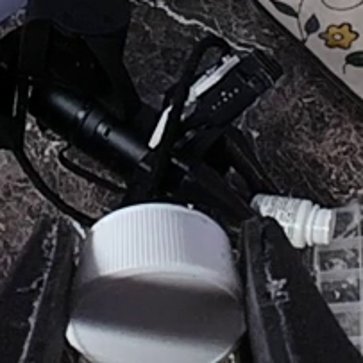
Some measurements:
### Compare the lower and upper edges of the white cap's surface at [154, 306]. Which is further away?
lower

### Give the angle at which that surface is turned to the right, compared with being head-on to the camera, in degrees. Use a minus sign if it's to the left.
2

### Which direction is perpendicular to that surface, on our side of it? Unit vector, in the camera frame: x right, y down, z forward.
(0.06, 0.61, -0.79)

